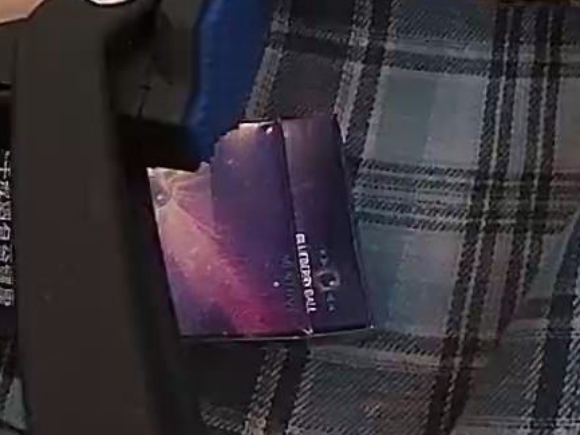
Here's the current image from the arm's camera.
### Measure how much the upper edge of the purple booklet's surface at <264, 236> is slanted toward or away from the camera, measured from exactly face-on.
14° away

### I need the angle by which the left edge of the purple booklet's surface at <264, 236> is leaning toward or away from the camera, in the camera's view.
9° away

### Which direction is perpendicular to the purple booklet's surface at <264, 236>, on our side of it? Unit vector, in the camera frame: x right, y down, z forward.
[-0.13, -0.26, -0.96]

